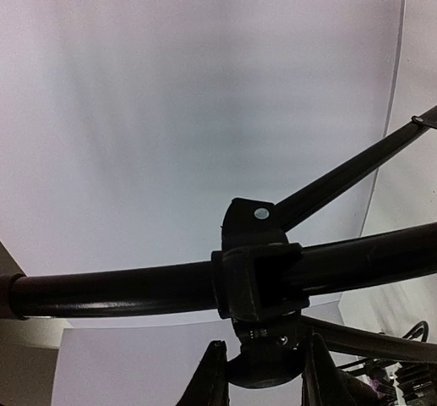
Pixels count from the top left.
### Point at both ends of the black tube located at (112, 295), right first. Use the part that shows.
(214, 286) and (9, 297)

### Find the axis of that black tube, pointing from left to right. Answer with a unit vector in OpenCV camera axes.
(0.99, -0.14, -0.10)

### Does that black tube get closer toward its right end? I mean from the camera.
Yes

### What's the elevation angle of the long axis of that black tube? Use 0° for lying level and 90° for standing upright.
87°

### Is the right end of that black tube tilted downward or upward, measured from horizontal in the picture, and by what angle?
3° upward

